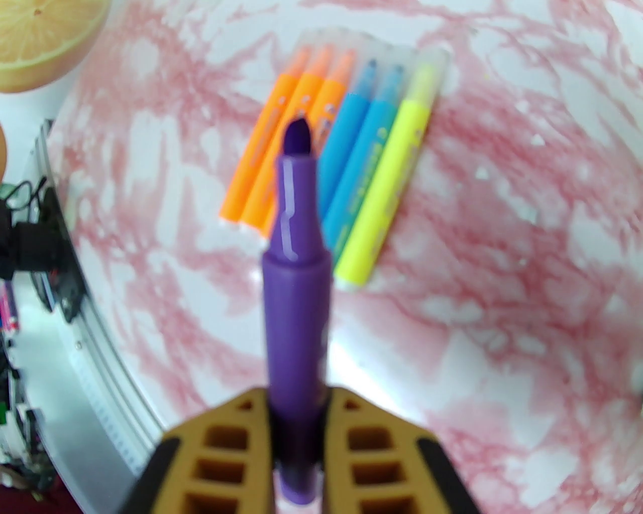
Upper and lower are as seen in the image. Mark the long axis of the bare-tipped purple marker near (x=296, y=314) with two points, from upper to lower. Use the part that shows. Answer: (x=297, y=117) and (x=296, y=503)
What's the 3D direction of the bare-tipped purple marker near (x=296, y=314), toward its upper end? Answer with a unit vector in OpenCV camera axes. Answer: (0.03, -0.95, -0.31)
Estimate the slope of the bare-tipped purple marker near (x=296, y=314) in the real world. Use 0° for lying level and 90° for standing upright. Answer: 17 degrees.
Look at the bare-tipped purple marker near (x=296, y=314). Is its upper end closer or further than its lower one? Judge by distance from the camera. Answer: Closer.
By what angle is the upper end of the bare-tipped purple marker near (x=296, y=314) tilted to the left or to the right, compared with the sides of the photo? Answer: 0 degrees.
